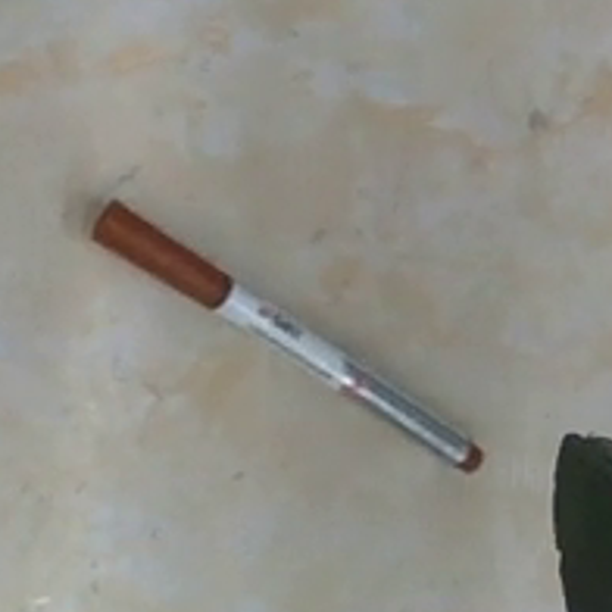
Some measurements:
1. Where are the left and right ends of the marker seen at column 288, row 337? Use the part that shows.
column 99, row 215 and column 482, row 461
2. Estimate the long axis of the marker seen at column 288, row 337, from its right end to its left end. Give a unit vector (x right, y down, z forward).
[-0.71, -0.47, -0.52]
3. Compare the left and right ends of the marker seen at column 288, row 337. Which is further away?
The right end
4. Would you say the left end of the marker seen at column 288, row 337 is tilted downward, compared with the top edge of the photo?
No
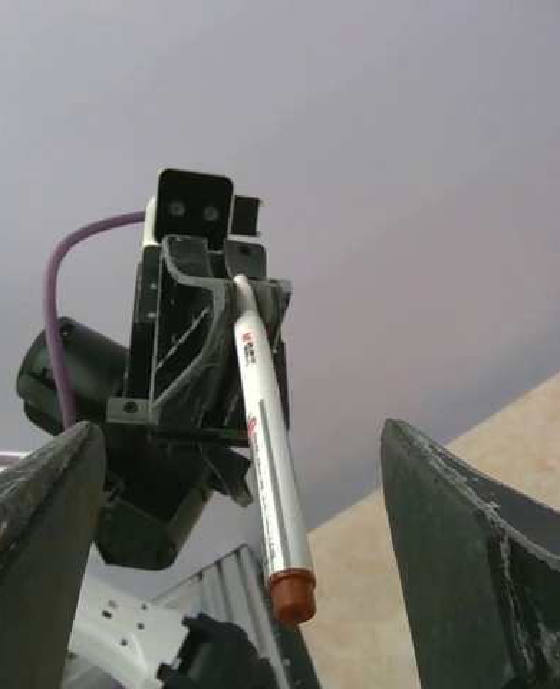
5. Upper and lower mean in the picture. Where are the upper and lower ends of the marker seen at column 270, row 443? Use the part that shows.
column 241, row 275 and column 300, row 624
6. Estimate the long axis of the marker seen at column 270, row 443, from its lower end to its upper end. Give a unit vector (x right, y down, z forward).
[-0.14, -0.61, 0.78]
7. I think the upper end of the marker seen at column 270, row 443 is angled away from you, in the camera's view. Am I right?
Yes
